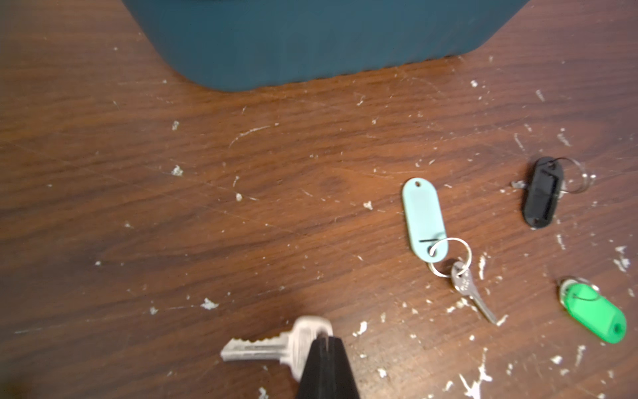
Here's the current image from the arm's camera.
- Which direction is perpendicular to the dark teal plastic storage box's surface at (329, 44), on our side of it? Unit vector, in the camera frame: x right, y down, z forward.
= (0.28, 0.96, -0.06)
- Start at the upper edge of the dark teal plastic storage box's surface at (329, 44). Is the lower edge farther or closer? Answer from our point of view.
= Farther.
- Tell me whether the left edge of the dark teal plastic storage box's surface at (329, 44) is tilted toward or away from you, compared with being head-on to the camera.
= Toward.
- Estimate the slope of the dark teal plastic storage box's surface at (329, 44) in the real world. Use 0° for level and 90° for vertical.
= 83°.
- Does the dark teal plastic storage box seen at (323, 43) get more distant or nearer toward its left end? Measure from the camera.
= Nearer.
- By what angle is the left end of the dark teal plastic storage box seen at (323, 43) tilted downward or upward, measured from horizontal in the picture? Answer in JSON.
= {"direction": "down", "degrees": 5}
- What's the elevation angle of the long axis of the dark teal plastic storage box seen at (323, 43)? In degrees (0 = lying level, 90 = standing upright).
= 2°.
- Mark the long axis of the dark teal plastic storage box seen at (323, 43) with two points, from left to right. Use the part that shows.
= (146, 59) and (517, 27)
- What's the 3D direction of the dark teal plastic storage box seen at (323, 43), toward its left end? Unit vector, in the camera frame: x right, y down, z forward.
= (-0.93, 0.25, -0.28)
